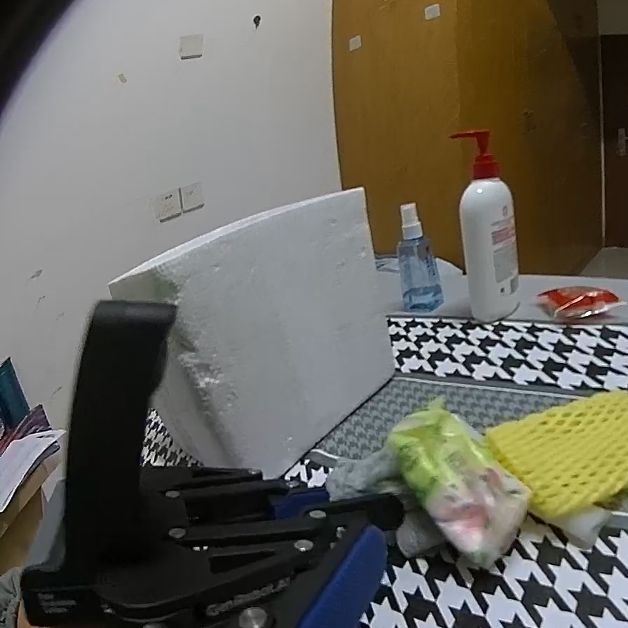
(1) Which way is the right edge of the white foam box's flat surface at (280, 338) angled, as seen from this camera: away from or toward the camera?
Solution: Away.
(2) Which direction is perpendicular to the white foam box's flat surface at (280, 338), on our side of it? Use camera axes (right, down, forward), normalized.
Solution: x=0.61, y=0.04, z=-0.79
